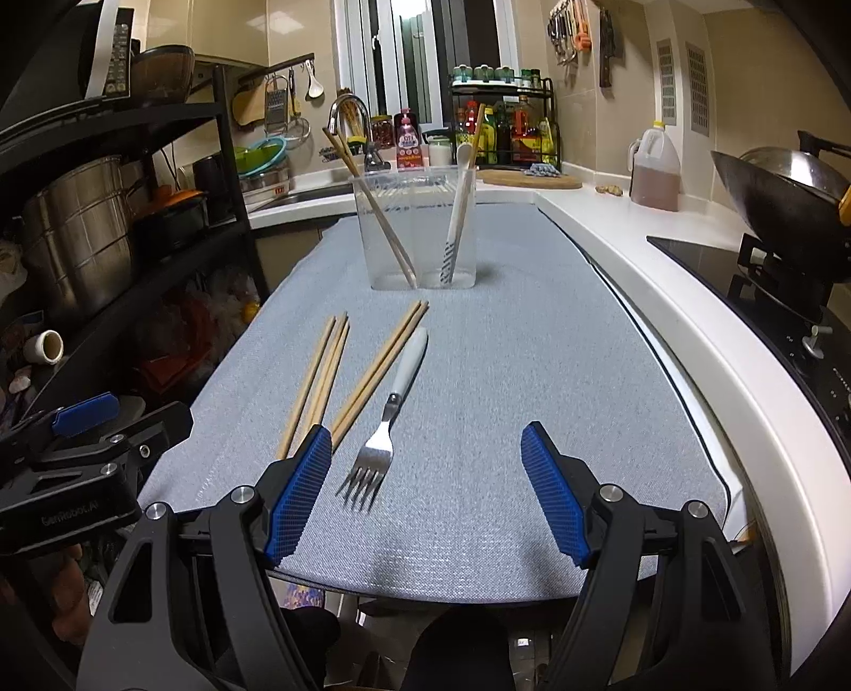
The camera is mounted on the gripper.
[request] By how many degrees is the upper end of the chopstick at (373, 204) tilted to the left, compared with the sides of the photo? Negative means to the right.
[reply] 29
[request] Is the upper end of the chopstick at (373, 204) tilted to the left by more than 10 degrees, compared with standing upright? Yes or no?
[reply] Yes.
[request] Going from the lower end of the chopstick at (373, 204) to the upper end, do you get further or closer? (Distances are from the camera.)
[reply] Closer.
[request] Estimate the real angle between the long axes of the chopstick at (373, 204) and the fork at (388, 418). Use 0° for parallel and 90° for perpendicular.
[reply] 87 degrees.
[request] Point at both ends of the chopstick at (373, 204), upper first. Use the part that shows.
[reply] (328, 125) and (418, 286)
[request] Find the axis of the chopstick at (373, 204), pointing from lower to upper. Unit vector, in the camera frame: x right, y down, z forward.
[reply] (-0.42, -0.72, -0.55)
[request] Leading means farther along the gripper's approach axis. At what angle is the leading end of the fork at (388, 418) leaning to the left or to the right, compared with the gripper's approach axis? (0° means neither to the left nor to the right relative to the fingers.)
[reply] 13 degrees right.
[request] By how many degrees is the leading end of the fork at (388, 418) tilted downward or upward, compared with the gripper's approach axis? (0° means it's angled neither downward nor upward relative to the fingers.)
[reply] 25 degrees up.
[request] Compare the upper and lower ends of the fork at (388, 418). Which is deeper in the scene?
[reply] Upper.
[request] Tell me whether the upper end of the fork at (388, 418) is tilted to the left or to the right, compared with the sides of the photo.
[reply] Right.
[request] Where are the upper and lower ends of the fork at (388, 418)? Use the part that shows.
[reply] (422, 327) and (355, 509)
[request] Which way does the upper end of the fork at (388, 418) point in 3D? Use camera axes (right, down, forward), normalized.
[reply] (0.21, -0.62, 0.76)
